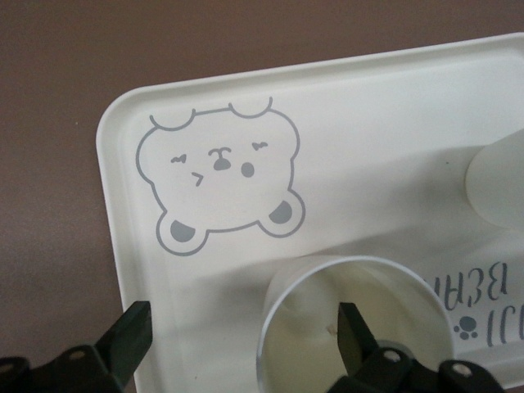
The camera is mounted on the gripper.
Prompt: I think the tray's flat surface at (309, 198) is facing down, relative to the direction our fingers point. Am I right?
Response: no

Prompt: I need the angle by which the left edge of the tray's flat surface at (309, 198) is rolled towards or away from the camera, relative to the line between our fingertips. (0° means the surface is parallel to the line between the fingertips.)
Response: towards by 4 degrees

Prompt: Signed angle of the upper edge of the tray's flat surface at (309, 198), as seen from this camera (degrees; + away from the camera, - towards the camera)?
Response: 3

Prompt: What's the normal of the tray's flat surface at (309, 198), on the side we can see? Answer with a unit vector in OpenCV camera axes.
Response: [0.06, -0.07, -1.00]

